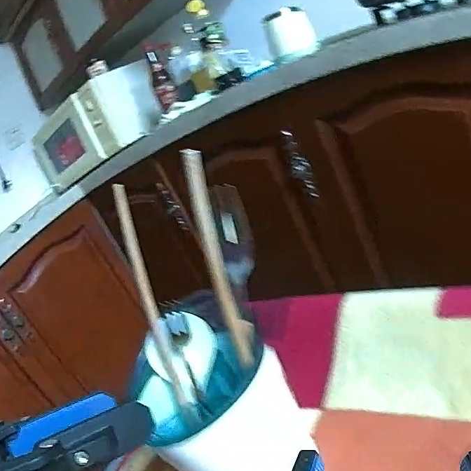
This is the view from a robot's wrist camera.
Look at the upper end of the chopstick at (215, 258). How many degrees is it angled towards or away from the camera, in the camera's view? 23 degrees towards.
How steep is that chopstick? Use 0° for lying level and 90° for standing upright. 75 degrees.
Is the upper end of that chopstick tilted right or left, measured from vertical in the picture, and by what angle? 15 degrees left.
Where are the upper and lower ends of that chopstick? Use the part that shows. (188, 148) and (248, 367)
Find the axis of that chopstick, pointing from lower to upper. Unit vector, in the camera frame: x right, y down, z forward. x=-0.23, y=-0.91, z=-0.33
